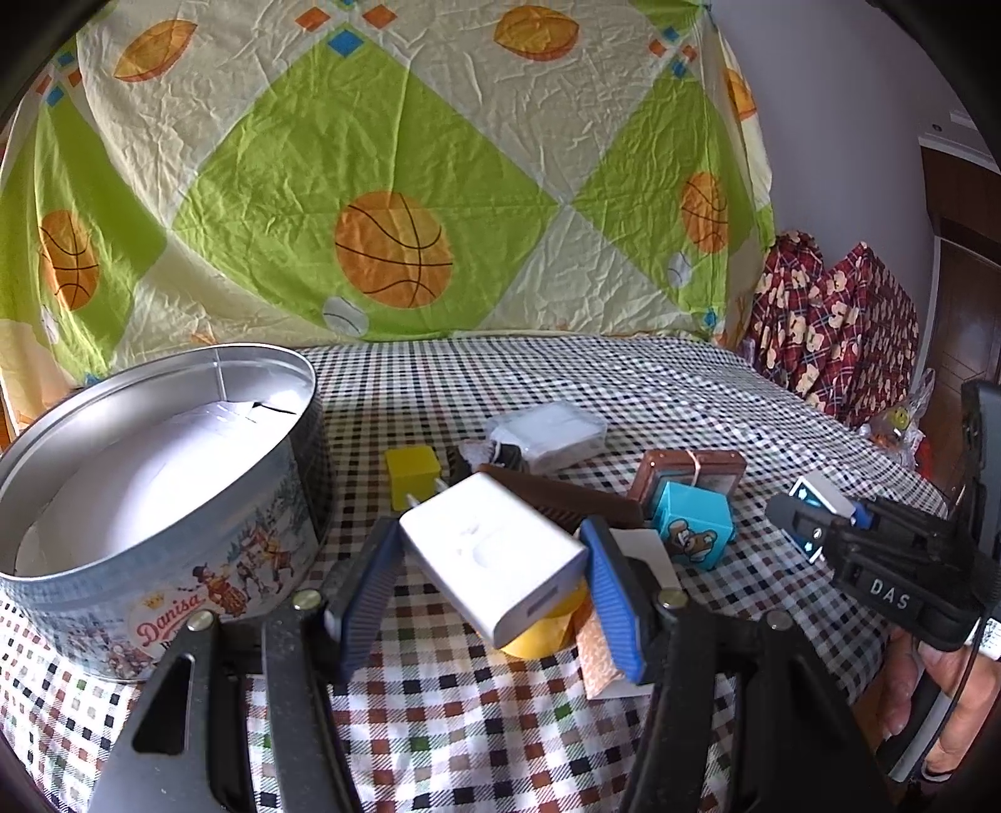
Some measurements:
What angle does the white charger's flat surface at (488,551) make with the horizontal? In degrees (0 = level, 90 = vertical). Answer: 13°
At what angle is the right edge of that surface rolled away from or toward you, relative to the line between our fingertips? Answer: 5° toward
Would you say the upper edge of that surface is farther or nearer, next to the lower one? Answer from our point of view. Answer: farther
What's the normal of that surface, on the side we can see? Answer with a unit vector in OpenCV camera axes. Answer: [-0.06, -0.82, -0.56]
